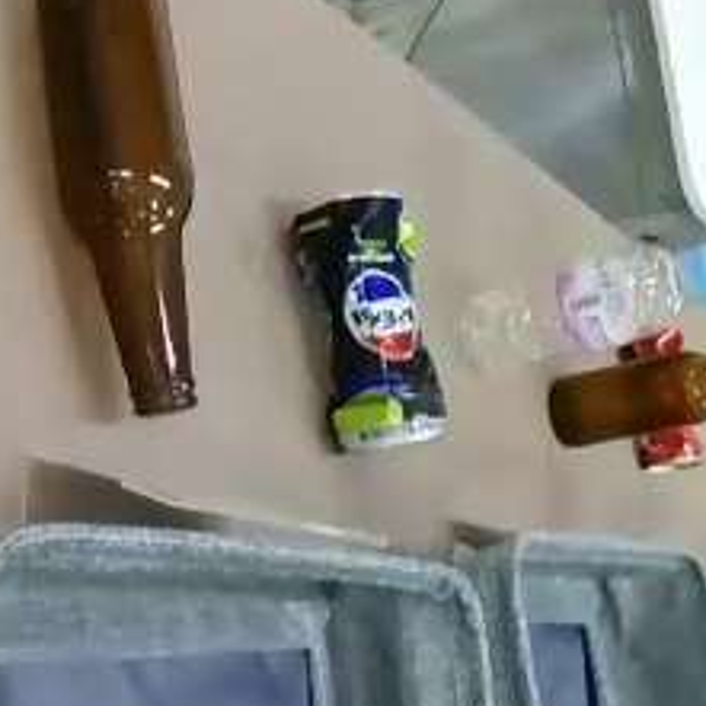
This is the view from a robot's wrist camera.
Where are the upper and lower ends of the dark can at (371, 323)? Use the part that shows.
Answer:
(344, 199) and (398, 447)
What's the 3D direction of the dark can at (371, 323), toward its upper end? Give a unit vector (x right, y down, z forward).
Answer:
(-0.21, -0.97, 0.11)
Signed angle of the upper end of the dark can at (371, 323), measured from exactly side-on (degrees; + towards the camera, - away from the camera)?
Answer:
-7
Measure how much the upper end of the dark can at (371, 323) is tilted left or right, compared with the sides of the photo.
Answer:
Left by 12 deg
